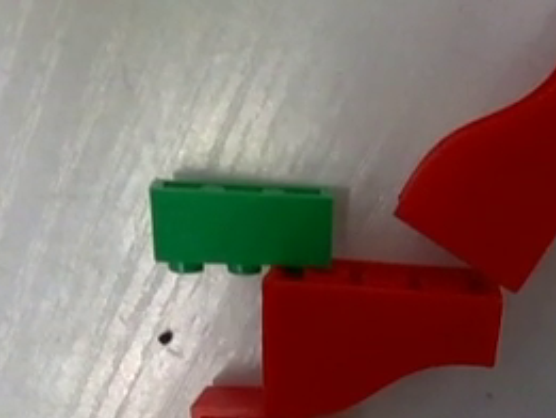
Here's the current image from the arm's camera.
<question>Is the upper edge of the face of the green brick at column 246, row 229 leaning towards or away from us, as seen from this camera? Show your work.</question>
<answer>Normal (right, down, forward): [-0.07, 0.16, -0.98]
Result: Towards us.</answer>
